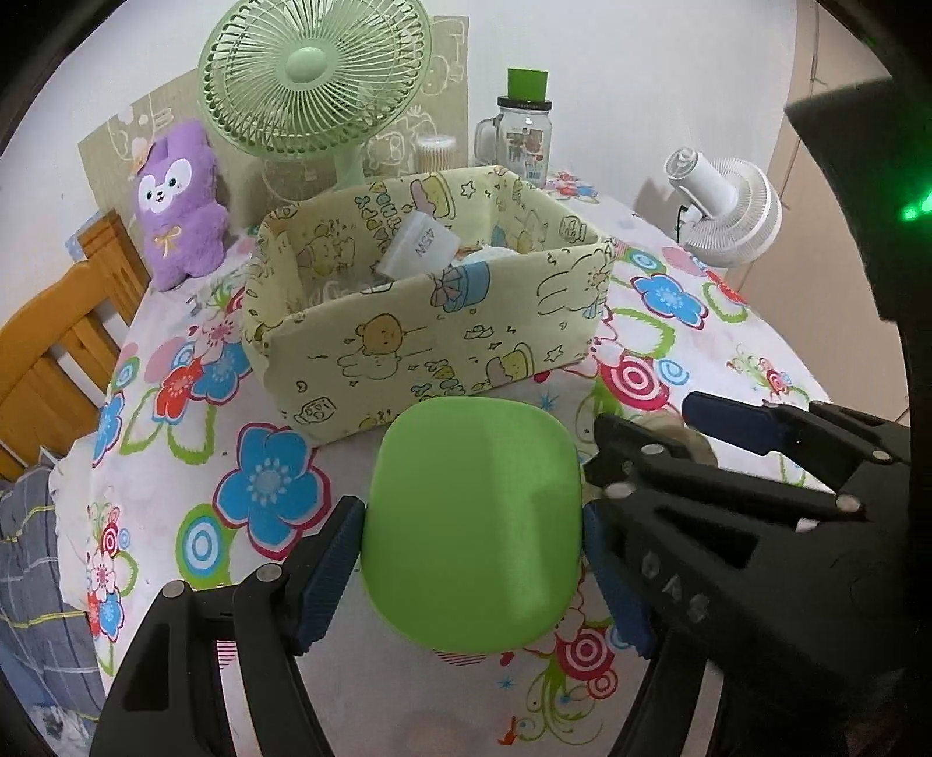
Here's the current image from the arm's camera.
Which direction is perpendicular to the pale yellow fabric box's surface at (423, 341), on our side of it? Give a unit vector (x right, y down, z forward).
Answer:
[0.37, 0.73, -0.57]
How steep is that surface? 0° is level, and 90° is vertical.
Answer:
89°.
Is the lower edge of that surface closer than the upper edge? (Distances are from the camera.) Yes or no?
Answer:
No.
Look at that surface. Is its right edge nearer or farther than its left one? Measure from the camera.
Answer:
Farther.
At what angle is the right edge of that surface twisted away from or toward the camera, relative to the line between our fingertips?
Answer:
22° away from the camera.
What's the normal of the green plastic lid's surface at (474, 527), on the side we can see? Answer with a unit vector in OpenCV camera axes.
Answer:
[-0.04, -0.58, -0.81]
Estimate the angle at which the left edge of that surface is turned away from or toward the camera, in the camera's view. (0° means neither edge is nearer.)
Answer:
1° away from the camera.
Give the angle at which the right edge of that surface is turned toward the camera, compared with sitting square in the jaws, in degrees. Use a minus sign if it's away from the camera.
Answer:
2
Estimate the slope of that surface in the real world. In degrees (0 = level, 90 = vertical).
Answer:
4°.
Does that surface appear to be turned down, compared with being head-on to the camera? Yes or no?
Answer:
No.
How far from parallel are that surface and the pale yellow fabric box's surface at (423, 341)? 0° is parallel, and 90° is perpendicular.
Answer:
88°.
